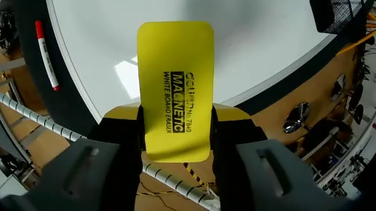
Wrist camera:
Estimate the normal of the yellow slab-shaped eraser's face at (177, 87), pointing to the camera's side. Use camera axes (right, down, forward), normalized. x=0.08, y=0.37, z=-0.93
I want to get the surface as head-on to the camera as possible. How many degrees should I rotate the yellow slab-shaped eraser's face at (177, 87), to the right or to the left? Turn it to the left by 1°.
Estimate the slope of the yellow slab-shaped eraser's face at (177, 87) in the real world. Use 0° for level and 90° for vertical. 9°.
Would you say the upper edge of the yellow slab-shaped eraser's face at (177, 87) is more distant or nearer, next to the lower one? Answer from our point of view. Nearer.
